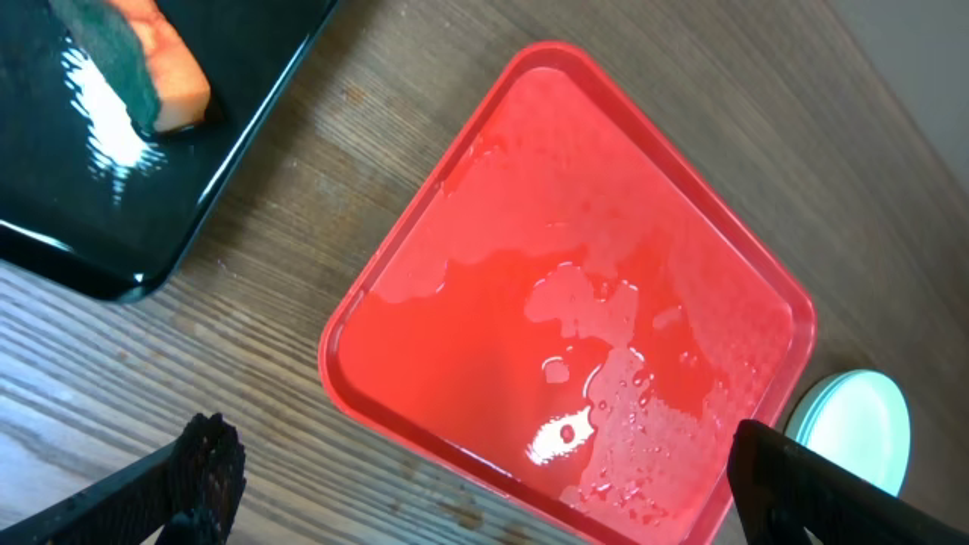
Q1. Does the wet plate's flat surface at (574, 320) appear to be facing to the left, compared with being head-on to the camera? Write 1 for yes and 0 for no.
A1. 0

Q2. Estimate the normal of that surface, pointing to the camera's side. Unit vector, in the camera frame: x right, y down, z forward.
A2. [0.38, 0.10, -0.92]

